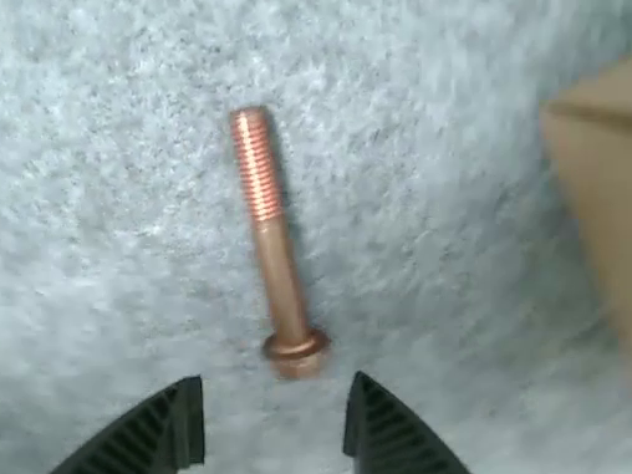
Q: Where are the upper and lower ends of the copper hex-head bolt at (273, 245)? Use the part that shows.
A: (247, 107) and (299, 377)
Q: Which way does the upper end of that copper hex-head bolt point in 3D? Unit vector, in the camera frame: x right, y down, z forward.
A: (-0.17, -0.96, -0.22)
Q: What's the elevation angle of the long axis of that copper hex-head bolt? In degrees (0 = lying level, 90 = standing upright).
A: 7°
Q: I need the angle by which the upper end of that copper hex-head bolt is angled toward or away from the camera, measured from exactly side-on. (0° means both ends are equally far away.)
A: Toward by 14°
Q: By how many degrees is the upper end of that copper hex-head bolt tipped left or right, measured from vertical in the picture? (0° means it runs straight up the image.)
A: Left by 11°
